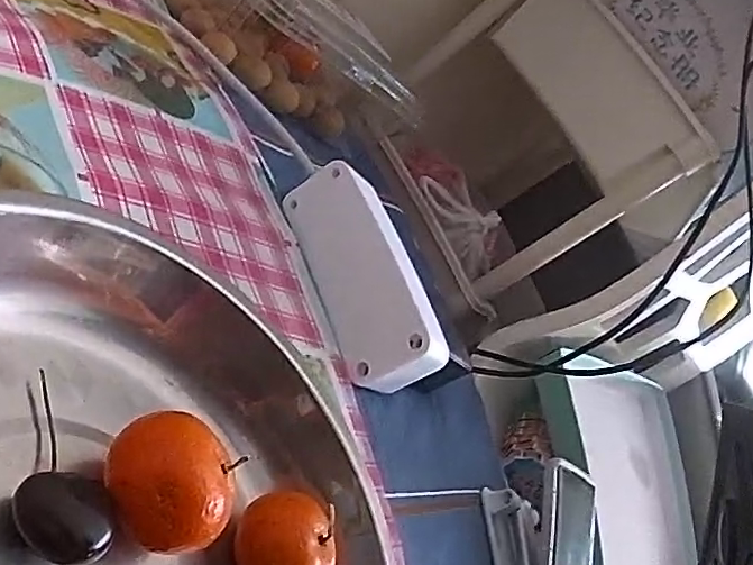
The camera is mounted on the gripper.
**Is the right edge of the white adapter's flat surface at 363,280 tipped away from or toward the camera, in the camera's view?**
toward

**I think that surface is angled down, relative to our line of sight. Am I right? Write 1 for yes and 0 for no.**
0

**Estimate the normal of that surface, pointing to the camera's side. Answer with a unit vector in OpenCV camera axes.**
x=-0.42, y=-0.28, z=-0.86

